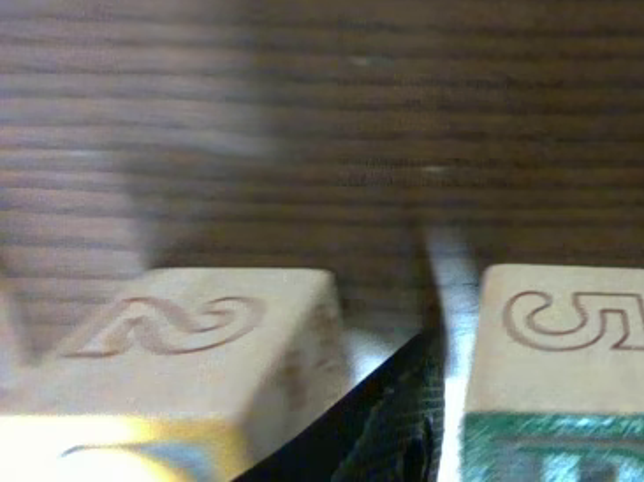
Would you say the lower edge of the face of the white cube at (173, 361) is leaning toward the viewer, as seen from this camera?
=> Yes
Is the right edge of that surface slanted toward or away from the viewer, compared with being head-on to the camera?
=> Toward the viewer
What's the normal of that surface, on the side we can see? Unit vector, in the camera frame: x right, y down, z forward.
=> (-0.15, -0.86, -0.48)
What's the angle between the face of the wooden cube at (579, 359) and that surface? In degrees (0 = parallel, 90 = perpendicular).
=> 2 deg
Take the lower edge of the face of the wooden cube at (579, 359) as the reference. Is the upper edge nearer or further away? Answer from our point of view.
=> Further away
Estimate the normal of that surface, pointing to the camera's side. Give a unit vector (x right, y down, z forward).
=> (-0.12, -0.86, -0.50)
